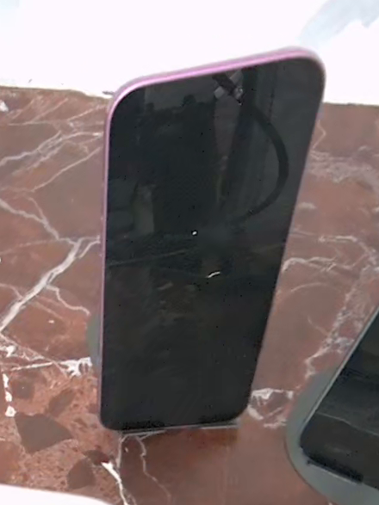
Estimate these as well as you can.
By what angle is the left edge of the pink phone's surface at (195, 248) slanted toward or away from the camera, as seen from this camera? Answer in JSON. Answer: {"direction": "toward", "degrees": 14}
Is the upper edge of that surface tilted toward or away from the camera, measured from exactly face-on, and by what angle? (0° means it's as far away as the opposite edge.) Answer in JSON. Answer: {"direction": "toward", "degrees": 27}
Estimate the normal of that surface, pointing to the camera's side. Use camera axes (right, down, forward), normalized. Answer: x=0.21, y=0.44, z=-0.87
